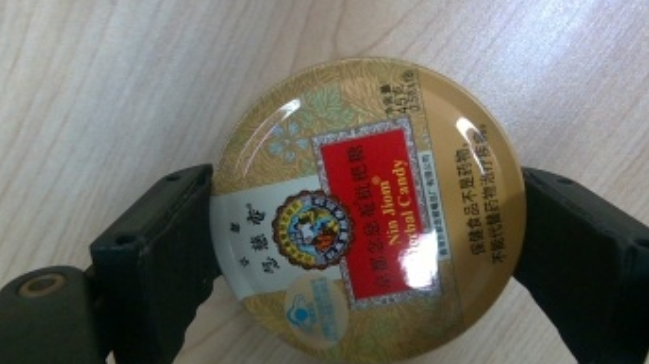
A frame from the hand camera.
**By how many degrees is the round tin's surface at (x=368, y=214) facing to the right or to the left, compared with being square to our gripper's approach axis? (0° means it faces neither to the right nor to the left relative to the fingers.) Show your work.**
Normal (right, down, forward): [-0.06, 0.14, -0.99]
Fingers: [0.00, -0.31, 0.95]
Result: Left by 4 degrees.

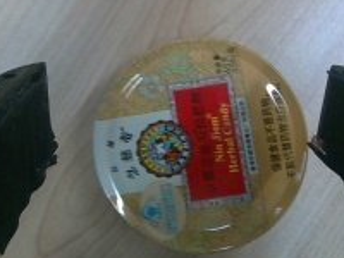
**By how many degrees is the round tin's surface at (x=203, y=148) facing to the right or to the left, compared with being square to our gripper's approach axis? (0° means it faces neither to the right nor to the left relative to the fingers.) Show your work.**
Normal (right, down, forward): [-0.01, 0.05, -1.00]
Fingers: [-0.05, -0.43, 0.90]
Result: Left by 4 degrees.

